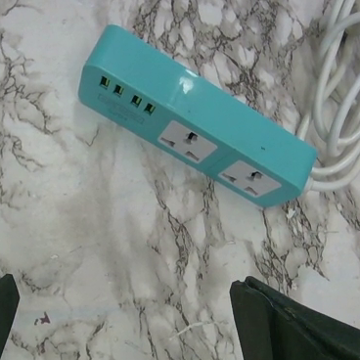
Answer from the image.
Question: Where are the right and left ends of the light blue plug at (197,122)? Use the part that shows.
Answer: (304,188) and (89,57)

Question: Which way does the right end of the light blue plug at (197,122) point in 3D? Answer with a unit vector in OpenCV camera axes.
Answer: [0.85, 0.49, 0.18]

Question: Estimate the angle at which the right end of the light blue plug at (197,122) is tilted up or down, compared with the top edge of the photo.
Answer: Down by 31°.

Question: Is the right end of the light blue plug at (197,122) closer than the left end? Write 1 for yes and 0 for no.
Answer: 0

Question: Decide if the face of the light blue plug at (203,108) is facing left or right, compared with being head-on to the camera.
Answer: Right.

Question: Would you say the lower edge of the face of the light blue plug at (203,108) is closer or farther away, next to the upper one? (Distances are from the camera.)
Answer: Closer.

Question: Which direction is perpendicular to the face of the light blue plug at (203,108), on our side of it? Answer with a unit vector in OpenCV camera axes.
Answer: [0.34, -0.27, -0.90]

